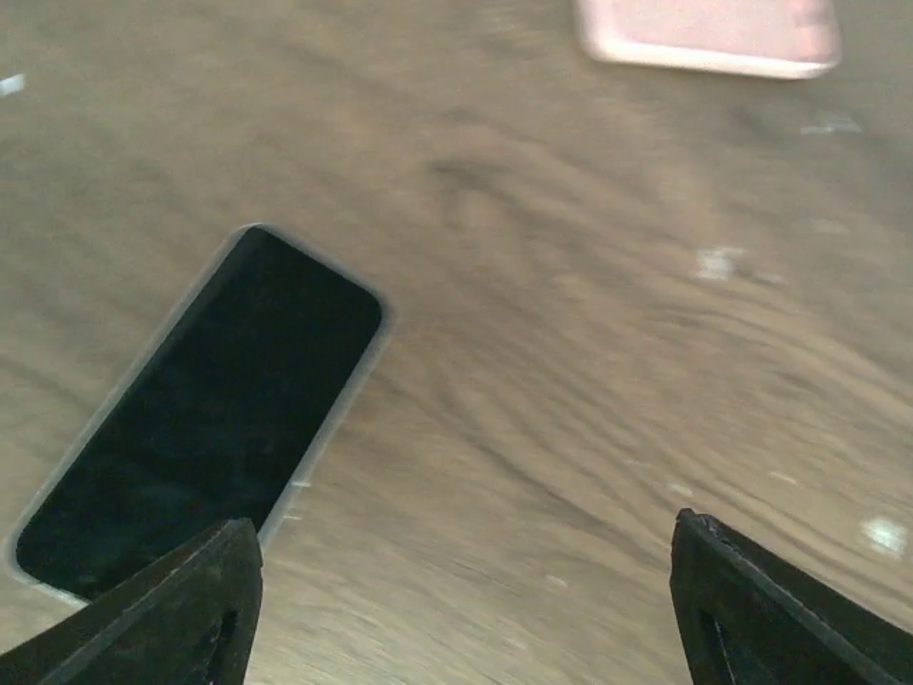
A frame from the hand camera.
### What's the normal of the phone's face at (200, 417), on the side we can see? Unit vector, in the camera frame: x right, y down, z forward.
x=0.23, y=-0.22, z=-0.95

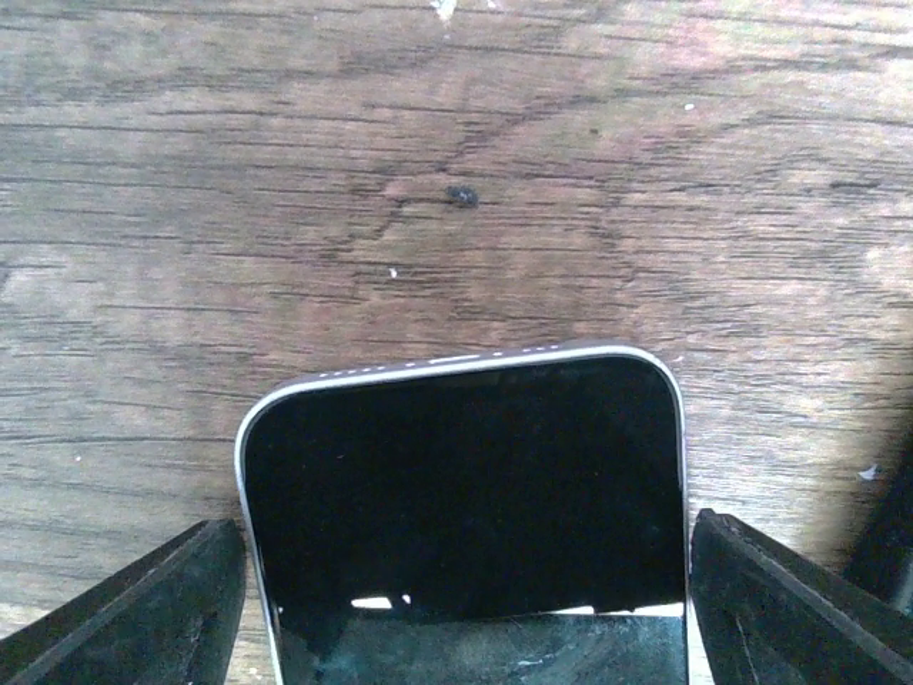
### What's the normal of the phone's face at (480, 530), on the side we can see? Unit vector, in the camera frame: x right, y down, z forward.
x=0.04, y=0.17, z=-0.98

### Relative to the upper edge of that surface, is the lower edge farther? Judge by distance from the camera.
yes

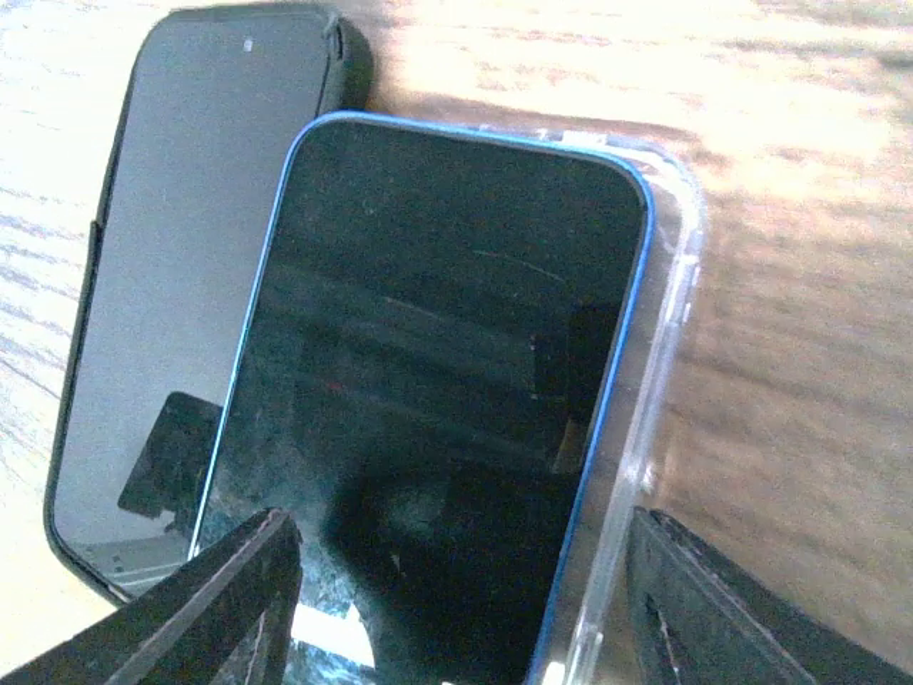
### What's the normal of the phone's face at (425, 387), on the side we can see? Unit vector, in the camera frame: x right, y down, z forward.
x=-0.35, y=-0.05, z=-0.94

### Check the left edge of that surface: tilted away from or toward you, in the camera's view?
away

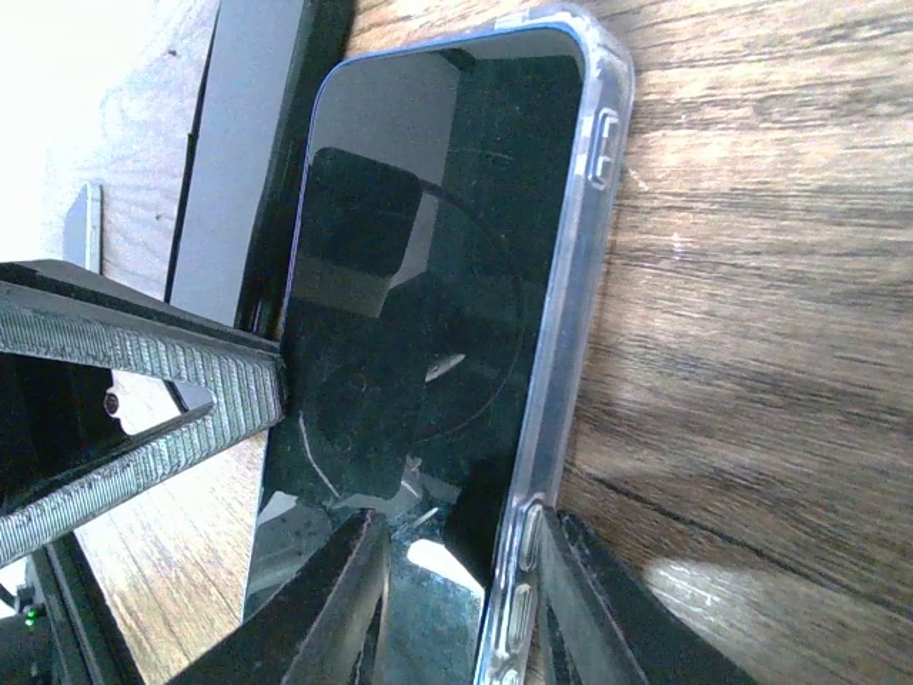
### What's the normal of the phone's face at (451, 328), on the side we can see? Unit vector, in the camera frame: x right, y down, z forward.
x=-0.63, y=-0.03, z=-0.78

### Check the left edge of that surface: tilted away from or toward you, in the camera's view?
away

